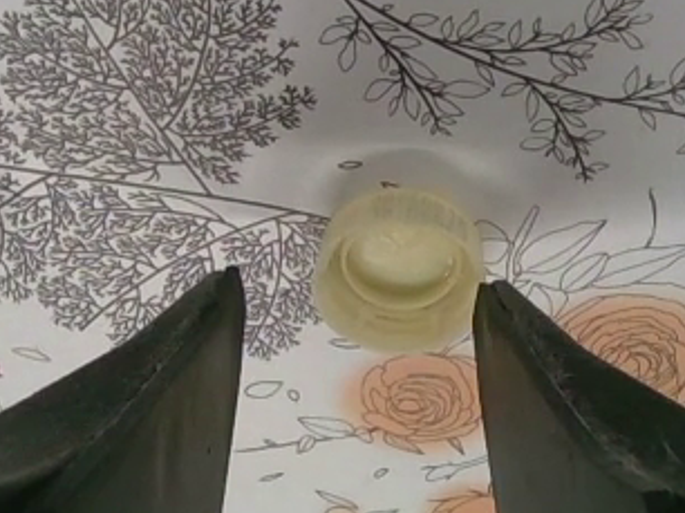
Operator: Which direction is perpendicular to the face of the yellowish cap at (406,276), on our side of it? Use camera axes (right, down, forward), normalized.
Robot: x=-0.17, y=0.37, z=-0.91
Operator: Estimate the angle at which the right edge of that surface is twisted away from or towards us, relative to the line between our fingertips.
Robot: 8° towards
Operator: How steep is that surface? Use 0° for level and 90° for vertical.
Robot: 16°
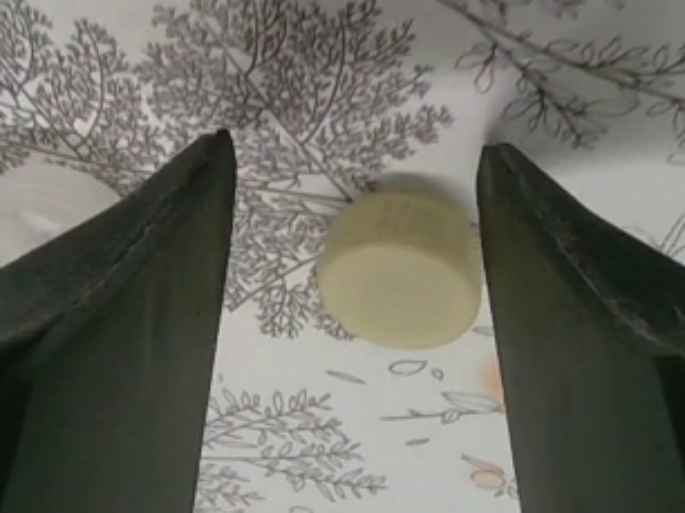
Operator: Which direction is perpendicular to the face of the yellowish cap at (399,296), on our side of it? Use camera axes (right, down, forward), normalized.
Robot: x=-0.26, y=0.71, z=-0.66
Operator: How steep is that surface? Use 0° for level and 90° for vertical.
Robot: 4°
